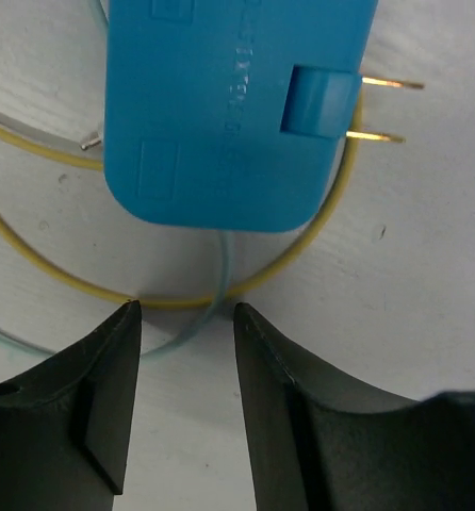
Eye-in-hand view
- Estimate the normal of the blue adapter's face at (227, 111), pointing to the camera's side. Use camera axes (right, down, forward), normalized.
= x=0.10, y=0.47, z=-0.88
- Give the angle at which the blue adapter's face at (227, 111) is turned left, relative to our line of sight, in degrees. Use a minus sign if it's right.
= -5
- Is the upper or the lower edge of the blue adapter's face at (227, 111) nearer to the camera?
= The upper edge
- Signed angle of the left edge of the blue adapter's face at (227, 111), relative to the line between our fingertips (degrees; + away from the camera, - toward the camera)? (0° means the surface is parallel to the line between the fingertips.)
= 0
